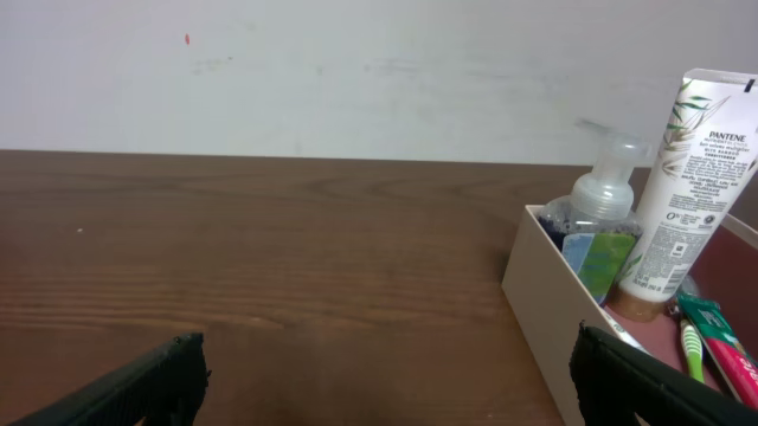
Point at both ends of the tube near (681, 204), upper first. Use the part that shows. (734, 70) and (635, 321)
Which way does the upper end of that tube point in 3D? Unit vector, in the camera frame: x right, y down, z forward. (0.03, -0.91, -0.41)
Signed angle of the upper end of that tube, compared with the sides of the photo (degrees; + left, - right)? -21
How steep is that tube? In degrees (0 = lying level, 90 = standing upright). 83°.
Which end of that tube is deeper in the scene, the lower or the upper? Lower.
